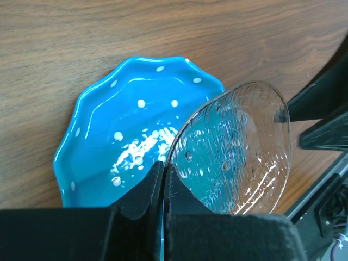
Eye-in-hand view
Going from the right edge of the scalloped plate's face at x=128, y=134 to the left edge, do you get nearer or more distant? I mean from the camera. nearer
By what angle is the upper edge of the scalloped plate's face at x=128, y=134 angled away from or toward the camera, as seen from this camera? toward by 4°
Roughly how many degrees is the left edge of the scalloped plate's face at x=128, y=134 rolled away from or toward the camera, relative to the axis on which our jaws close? toward by 33°
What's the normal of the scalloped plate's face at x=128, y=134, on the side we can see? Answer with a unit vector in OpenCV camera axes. [0.55, 0.06, -0.83]
